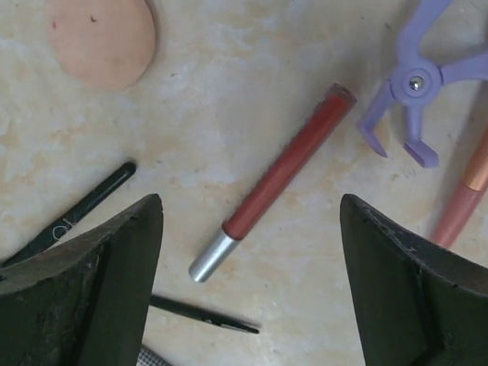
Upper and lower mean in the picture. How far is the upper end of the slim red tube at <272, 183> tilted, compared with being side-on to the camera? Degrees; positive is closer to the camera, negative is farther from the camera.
33

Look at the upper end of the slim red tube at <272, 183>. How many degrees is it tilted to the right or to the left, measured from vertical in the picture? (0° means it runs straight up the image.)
39° right

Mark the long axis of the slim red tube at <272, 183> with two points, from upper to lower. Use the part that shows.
<347, 90> and <194, 279>

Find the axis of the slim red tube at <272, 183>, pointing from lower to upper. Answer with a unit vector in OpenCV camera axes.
x=0.51, y=-0.67, z=-0.53

